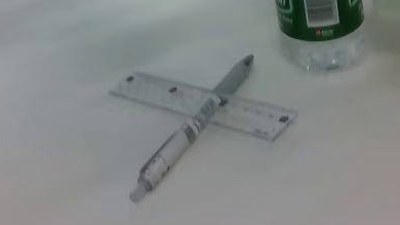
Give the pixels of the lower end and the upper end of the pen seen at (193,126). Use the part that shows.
(130,199) and (253,56)

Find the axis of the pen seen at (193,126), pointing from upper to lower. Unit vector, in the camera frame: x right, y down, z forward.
x=-0.53, y=0.59, z=-0.60

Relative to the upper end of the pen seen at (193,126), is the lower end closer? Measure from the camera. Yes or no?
yes

